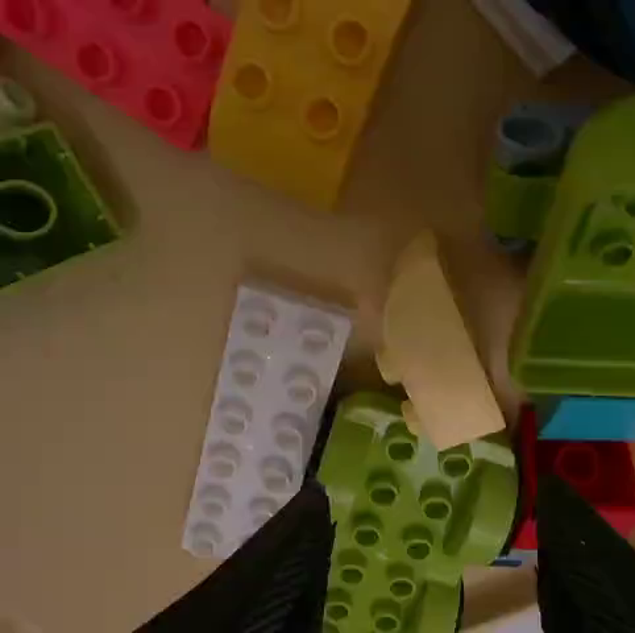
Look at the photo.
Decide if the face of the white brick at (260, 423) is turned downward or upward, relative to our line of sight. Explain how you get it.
Normal (right, down, forward): (-0.27, 0.29, -0.92)
Result: Down.
